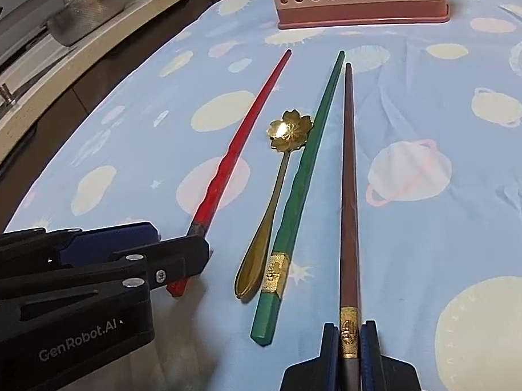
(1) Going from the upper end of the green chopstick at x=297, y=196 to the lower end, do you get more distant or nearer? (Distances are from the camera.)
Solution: nearer
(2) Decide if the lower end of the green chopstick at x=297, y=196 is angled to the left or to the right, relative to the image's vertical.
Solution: left
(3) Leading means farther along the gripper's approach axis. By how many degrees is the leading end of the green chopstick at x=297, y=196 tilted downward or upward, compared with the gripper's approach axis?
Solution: 41° up
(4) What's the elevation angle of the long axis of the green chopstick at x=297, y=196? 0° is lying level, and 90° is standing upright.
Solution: 1°
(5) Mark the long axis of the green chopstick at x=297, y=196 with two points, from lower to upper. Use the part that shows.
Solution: x=259, y=345 and x=343, y=51
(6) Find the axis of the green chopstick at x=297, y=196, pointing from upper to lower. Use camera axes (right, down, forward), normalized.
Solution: x=-0.27, y=0.74, z=-0.62
